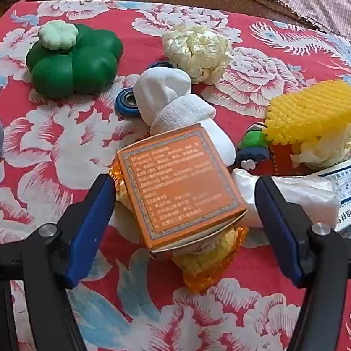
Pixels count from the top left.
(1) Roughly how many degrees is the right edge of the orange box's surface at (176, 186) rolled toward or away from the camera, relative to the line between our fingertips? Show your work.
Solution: Normal (right, down, forward): x=0.01, y=-0.40, z=-0.92
Line between the fingertips: x=1.00, y=0.01, z=-0.03
Result: Away by 2 degrees
